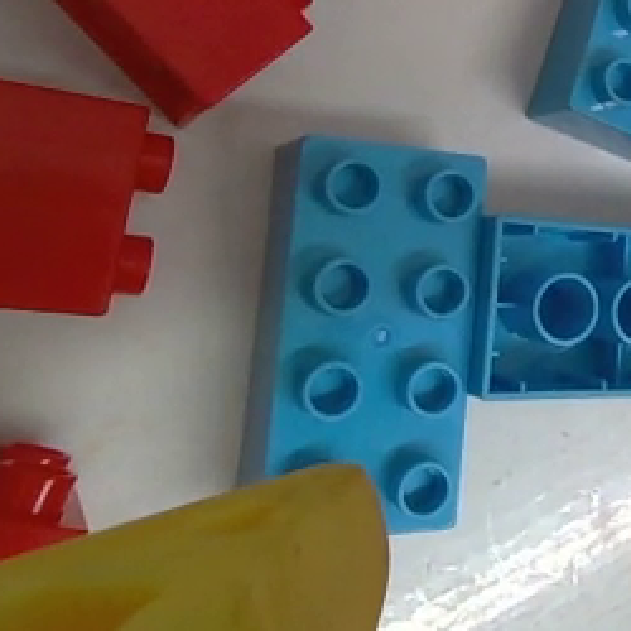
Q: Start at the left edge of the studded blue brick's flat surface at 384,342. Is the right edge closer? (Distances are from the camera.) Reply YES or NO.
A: NO
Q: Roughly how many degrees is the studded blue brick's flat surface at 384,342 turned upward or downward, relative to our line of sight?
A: 4 degrees downward
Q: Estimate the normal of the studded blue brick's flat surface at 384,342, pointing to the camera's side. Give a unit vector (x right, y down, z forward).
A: x=0.19, y=0.05, z=-0.98
